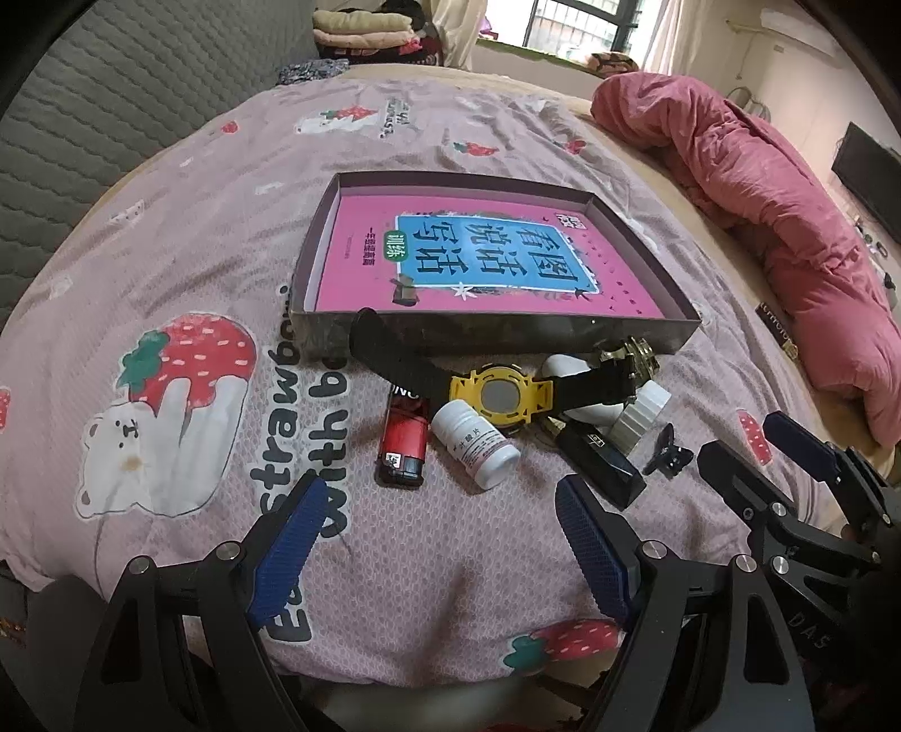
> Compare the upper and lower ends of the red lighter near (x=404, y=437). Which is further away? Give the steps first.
Ends: upper (x=408, y=386); lower (x=400, y=488)
Axis, lower to upper (right, down, forward): (0.01, -0.79, 0.62)
Result: Upper
